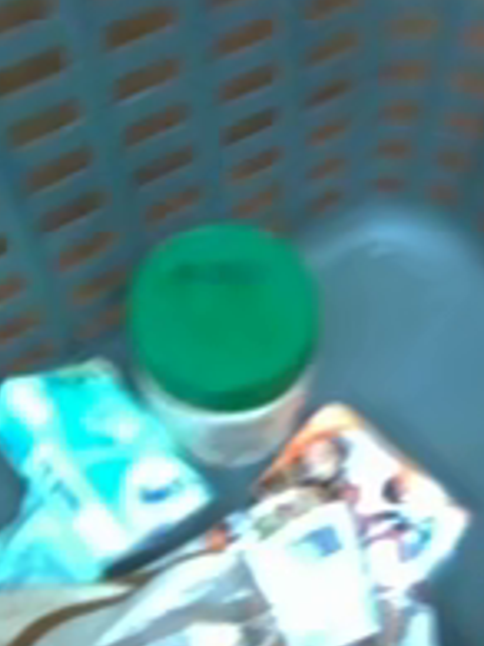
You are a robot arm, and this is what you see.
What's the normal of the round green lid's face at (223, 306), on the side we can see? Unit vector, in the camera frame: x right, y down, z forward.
x=-0.07, y=-0.34, z=-0.94
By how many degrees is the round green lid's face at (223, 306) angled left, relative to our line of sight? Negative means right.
5
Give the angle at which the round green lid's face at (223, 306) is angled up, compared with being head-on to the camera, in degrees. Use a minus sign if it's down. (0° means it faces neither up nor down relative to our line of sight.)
21
